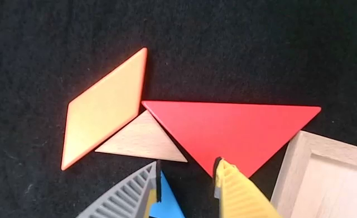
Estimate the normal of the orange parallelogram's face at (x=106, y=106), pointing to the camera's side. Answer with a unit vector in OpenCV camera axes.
[0.08, -0.05, -1.00]
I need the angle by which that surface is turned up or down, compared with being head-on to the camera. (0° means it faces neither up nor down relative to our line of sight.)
Up by 3 degrees
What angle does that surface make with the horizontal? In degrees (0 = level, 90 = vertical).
2 degrees
